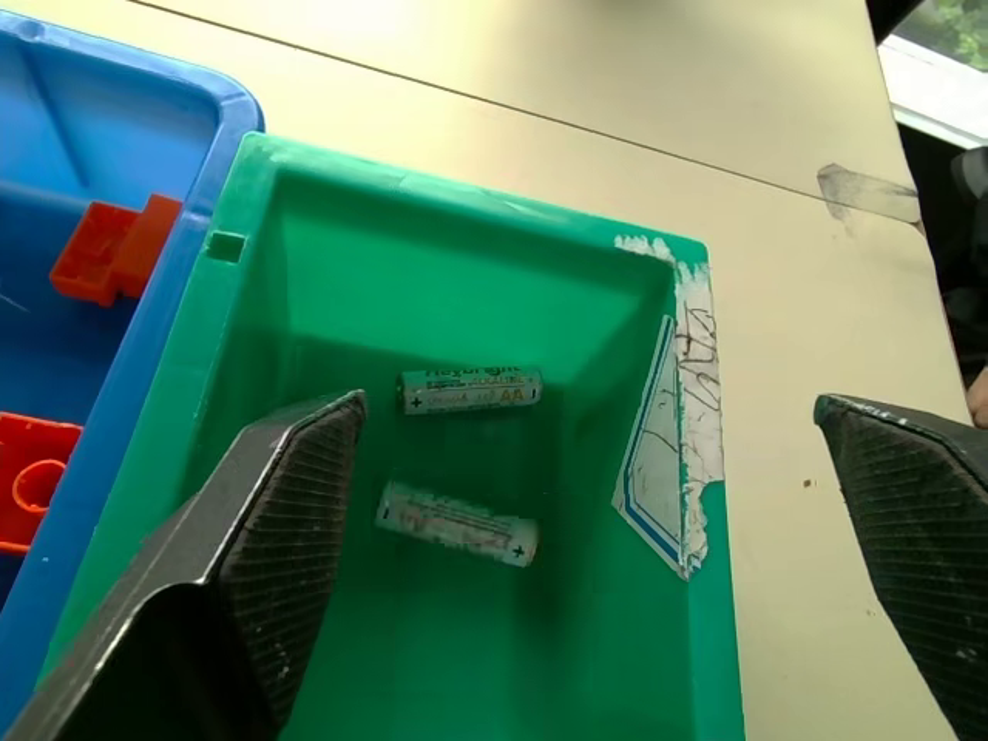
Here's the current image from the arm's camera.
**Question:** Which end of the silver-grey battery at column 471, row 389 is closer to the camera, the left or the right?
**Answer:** the left end

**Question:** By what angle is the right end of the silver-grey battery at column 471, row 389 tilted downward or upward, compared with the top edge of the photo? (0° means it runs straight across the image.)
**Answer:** upward by 5°

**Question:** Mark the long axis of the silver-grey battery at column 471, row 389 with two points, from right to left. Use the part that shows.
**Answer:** column 542, row 383 and column 399, row 395

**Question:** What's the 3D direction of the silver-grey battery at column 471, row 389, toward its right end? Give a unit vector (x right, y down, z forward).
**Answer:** (0.95, -0.07, 0.32)

